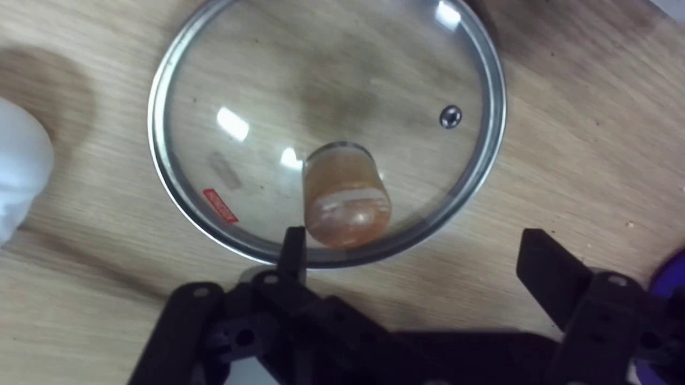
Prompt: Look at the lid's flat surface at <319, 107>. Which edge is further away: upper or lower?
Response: lower

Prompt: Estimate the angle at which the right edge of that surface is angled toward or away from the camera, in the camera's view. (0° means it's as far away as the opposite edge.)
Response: away by 5°

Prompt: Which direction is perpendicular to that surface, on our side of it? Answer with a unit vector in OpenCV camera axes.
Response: (0.13, 0.60, -0.79)

